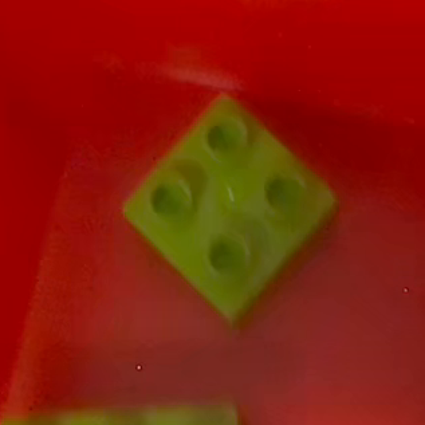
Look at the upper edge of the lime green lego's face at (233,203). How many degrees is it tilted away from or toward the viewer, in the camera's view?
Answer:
Away by 6 degrees.
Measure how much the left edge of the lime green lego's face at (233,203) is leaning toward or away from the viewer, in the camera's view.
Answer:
Away by 1 degree.
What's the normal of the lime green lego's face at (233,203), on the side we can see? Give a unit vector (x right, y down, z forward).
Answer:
(-0.04, -0.09, -0.99)
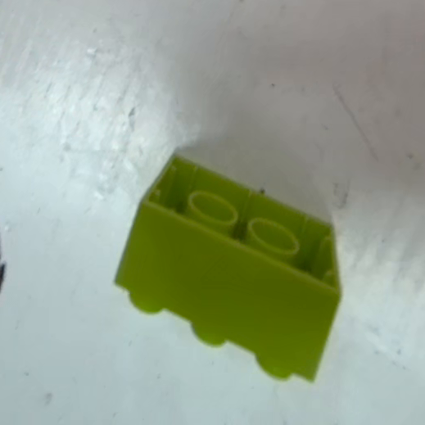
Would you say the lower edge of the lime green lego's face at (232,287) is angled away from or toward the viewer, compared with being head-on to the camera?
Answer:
Away.
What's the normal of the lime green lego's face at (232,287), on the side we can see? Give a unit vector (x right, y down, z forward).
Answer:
(-0.16, 0.40, -0.90)
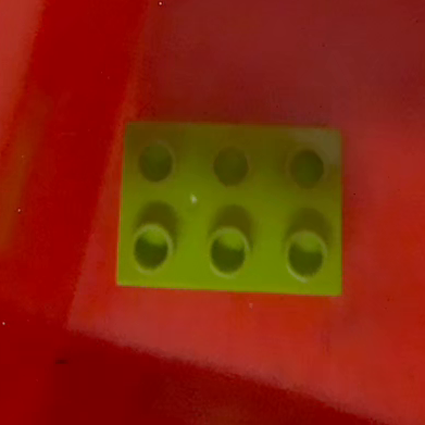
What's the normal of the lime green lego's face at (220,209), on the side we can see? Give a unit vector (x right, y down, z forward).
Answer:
(-0.07, 0.14, -0.99)
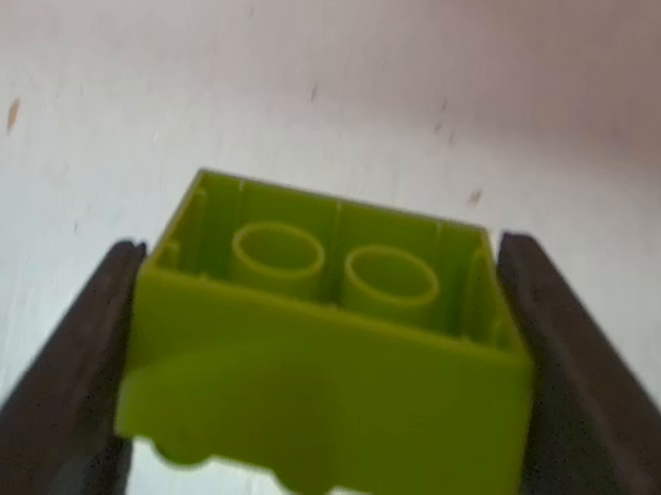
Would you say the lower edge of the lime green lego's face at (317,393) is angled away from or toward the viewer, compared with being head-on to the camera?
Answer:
Away.
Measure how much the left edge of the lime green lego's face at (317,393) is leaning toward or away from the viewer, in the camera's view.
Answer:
Away by 9 degrees.
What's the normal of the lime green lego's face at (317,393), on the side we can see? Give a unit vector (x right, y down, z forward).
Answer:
(-0.11, 0.52, -0.85)
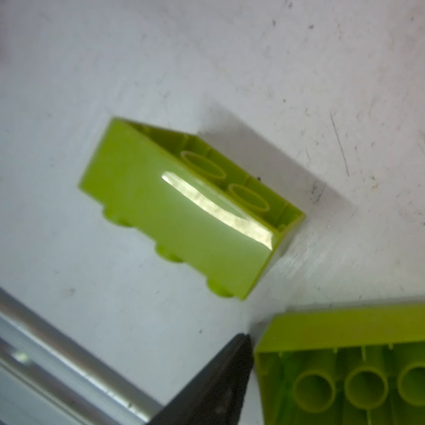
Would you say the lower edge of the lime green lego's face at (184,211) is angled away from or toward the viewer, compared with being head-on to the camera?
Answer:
Away.
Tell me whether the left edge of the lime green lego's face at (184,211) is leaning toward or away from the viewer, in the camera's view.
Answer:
Away.
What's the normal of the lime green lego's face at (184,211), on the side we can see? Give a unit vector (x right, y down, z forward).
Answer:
(-0.48, 0.14, -0.87)
